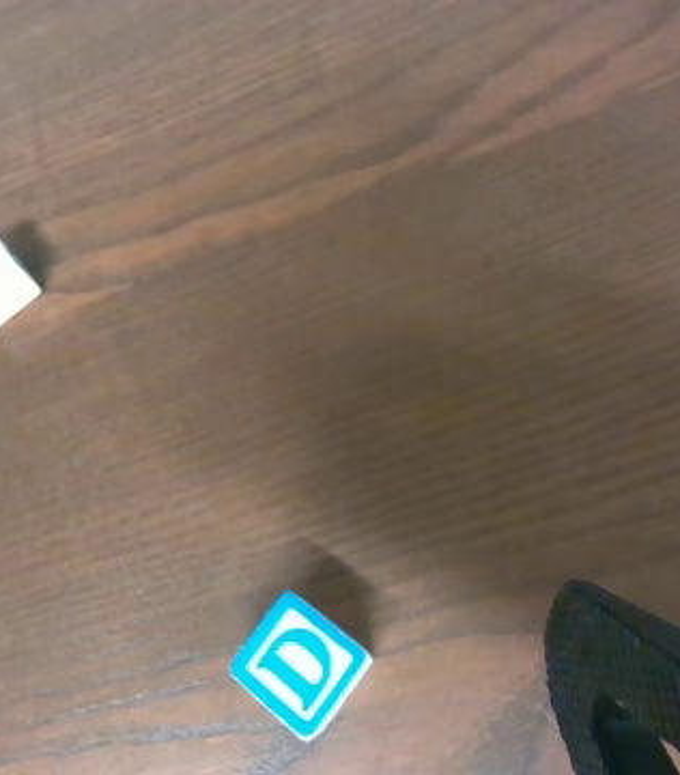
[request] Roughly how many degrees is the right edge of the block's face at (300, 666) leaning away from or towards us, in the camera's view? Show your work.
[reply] Normal (right, down, forward): (-0.08, -0.37, -0.92)
Result: 7 degrees towards
